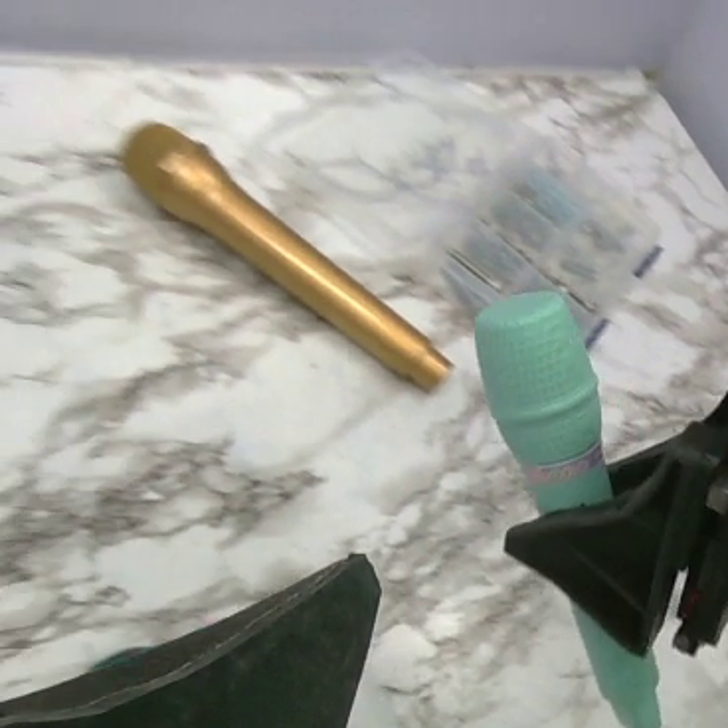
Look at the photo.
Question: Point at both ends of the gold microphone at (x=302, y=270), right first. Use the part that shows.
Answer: (x=444, y=378) and (x=129, y=137)

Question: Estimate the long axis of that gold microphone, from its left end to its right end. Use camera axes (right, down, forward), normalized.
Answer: [0.79, 0.61, -0.09]

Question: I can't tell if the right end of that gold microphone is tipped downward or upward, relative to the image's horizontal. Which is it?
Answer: down

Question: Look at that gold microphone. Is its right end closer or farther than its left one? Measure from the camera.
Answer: closer

